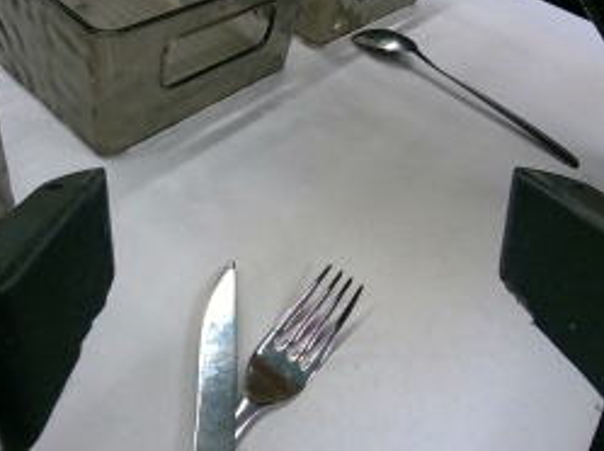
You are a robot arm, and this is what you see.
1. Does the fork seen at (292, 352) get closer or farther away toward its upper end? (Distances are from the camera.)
Farther away
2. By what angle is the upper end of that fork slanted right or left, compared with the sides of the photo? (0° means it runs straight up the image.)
Right by 36°
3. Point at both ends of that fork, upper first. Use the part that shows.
(347, 275) and (231, 435)
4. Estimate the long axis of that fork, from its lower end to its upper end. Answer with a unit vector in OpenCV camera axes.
(0.52, -0.57, 0.63)
